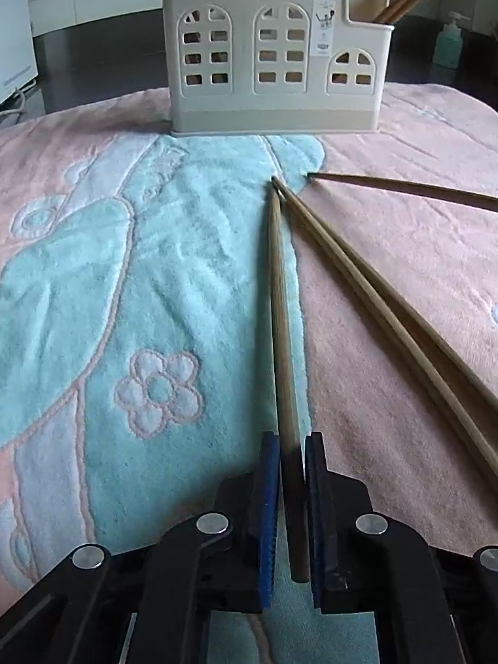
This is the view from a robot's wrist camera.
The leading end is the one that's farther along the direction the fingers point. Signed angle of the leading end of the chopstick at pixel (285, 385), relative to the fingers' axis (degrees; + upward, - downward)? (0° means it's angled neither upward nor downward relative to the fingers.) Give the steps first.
Ends: upper (270, 186); lower (301, 582)
Axis, lower to upper (right, down, forward): [0.00, -0.73, 0.69]
Fingers: [0.10, -0.24, 0.97]
Result: 33

